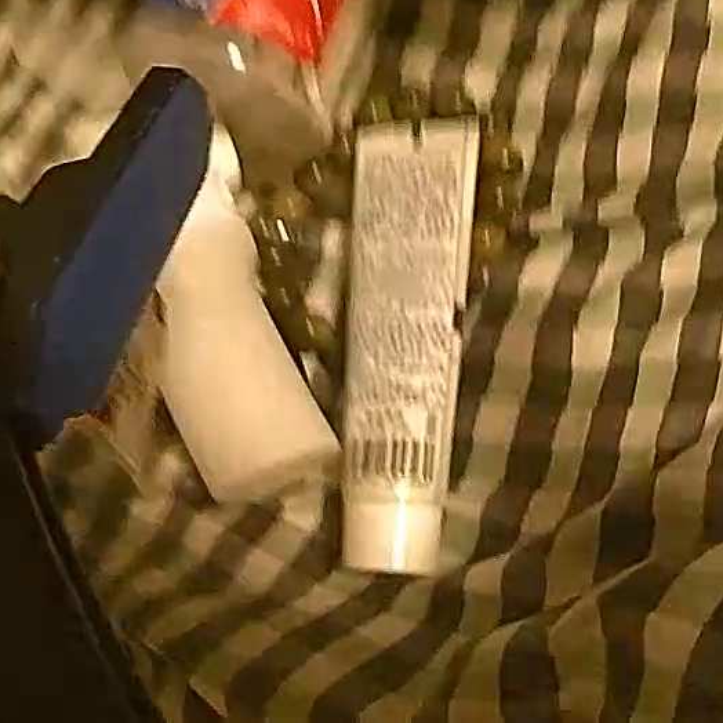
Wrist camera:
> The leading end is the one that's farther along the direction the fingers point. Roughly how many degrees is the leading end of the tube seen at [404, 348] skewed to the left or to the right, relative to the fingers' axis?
Right by 3°
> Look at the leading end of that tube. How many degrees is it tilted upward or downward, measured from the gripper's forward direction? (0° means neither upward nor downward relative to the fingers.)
Up by 31°
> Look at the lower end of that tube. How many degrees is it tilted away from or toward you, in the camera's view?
Toward by 12°
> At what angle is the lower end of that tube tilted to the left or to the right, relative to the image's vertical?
Left by 4°
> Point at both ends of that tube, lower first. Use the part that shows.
[387, 574] and [423, 117]
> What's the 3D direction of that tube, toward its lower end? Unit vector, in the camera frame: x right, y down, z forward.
x=-0.10, y=0.98, z=-0.16
